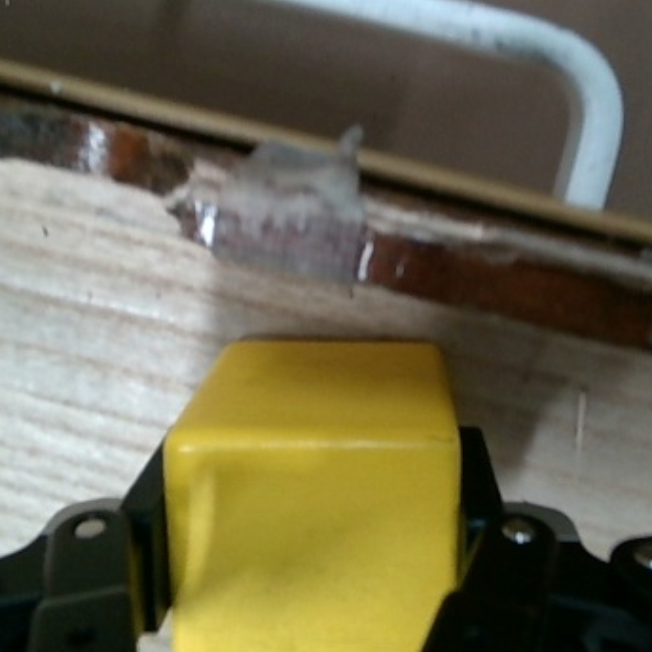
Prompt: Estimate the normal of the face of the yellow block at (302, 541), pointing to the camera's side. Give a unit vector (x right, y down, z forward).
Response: x=-0.04, y=0.29, z=-0.96

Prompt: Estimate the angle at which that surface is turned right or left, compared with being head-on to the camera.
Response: left by 4 degrees

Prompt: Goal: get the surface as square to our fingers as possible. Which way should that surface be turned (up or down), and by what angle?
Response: turn it up by 1 degree

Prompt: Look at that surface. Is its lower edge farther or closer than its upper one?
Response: farther

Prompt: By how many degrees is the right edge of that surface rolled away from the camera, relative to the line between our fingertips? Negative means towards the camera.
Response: 1

